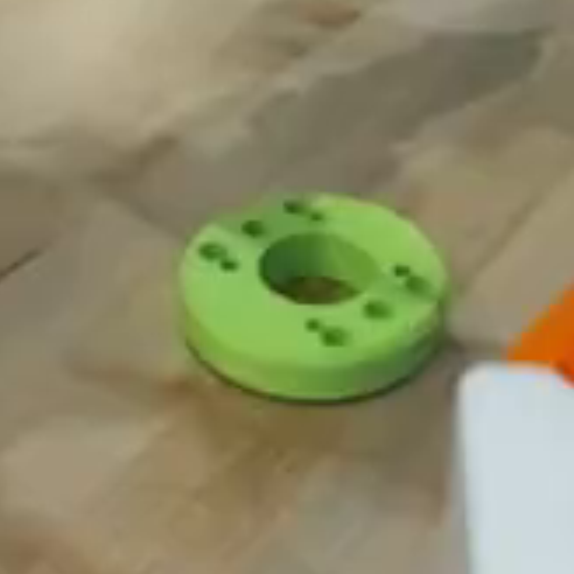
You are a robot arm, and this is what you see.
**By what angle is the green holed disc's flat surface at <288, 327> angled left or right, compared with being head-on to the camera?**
1° right.

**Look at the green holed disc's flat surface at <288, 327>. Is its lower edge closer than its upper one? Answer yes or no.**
Yes.

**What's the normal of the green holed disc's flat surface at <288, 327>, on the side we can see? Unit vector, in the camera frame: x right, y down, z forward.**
(0.02, -0.76, -0.65)

